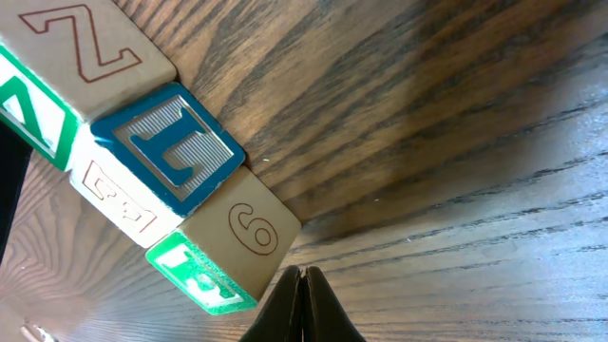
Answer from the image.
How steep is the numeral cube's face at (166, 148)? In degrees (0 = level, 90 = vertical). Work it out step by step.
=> Normal (right, down, forward): (0.66, -0.33, -0.68)
Up: (-0.38, 0.56, -0.73)
Result: 86°
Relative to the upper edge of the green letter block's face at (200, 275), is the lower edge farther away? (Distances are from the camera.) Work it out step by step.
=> Normal (right, down, forward): (-0.34, 0.54, -0.77)
Result: yes
